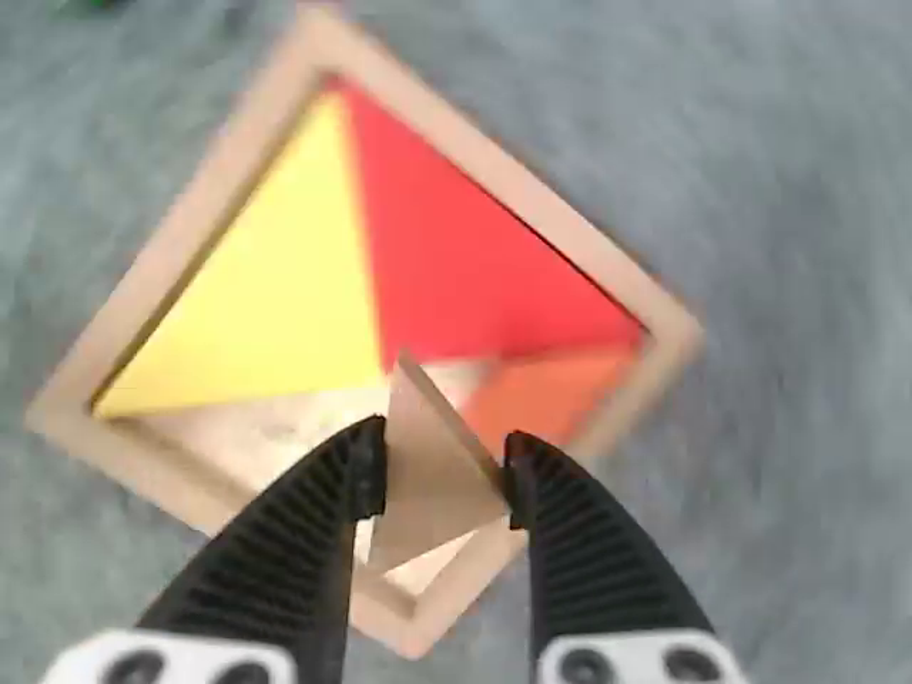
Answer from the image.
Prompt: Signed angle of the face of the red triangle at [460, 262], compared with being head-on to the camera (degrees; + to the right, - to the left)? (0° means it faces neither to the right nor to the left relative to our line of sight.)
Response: 5

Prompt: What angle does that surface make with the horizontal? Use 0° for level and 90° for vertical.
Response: 2 degrees

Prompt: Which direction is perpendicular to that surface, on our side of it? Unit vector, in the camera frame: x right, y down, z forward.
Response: [0.09, 0.24, -0.97]

